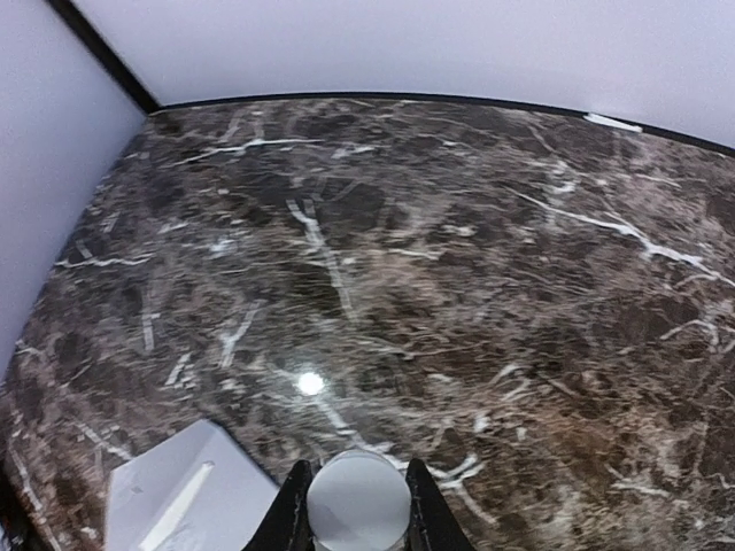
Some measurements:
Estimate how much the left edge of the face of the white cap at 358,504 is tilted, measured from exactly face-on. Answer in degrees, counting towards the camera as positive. -3
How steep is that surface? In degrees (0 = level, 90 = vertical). 15°
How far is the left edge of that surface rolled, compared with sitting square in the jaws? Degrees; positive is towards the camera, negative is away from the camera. -3
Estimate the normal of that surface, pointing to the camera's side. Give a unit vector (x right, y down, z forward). [-0.03, -0.39, -0.92]
